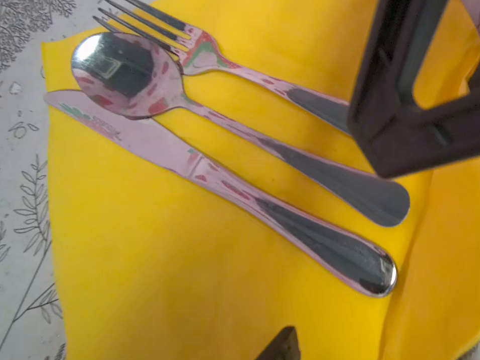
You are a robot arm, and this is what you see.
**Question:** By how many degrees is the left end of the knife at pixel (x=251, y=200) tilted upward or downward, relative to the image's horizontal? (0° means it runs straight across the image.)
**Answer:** 30° upward

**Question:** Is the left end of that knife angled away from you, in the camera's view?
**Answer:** yes

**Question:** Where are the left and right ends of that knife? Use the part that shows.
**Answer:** (x=55, y=85) and (x=394, y=284)

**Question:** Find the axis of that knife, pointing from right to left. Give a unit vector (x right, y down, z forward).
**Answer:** (-0.71, -0.44, 0.54)

